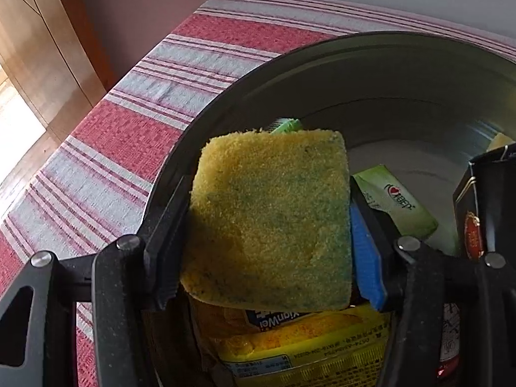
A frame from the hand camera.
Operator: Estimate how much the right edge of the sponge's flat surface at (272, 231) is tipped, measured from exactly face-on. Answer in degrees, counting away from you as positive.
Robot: -1
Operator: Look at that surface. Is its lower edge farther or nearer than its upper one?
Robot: Nearer.
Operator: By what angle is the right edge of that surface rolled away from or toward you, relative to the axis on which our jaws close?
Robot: 3° toward.
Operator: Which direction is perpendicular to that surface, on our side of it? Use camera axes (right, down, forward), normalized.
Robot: [-0.05, -0.37, -0.93]
